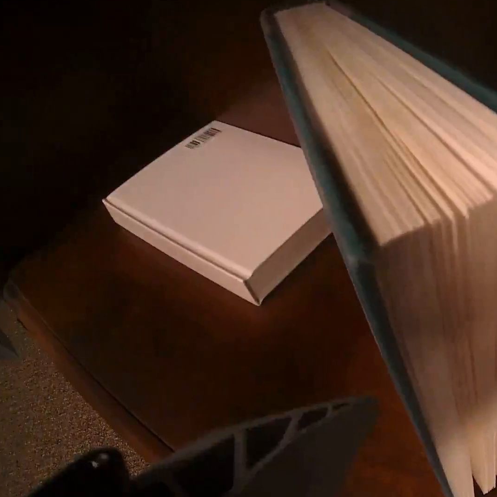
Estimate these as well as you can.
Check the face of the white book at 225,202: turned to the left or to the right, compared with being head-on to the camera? Left.
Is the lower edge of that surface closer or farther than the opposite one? Closer.
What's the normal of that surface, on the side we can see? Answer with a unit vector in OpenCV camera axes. x=-0.36, y=-0.69, z=-0.63
